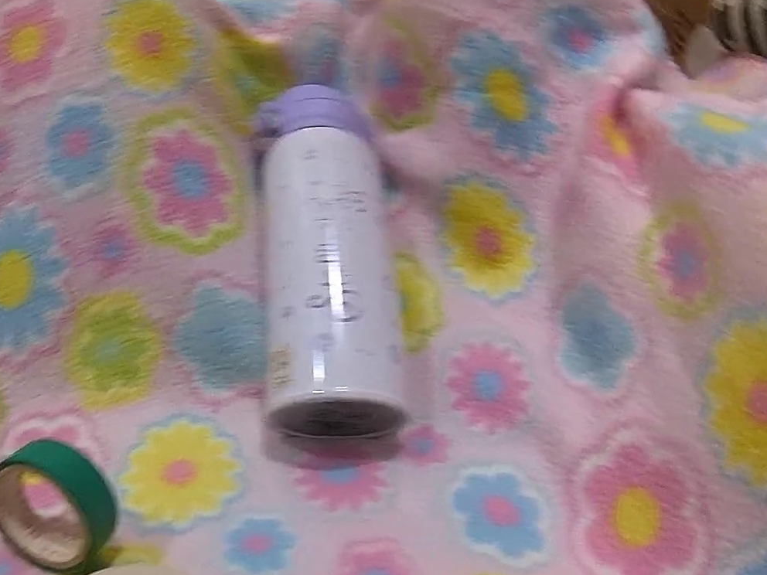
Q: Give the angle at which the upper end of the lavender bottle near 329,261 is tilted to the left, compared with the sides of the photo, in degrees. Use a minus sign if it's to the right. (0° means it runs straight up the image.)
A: 7
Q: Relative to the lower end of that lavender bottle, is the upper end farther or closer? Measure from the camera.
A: farther
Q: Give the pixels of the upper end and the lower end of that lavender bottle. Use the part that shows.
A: 302,85 and 346,441
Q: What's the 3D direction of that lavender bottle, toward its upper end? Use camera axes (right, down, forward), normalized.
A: (-0.11, -0.85, 0.52)
